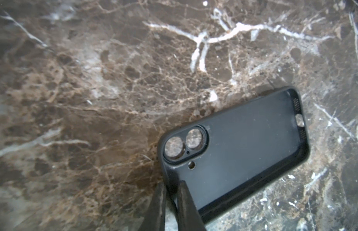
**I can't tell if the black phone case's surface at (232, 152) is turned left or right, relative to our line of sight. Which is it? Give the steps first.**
Normal (right, down, forward): (0.30, -0.01, -0.95)
Result: right

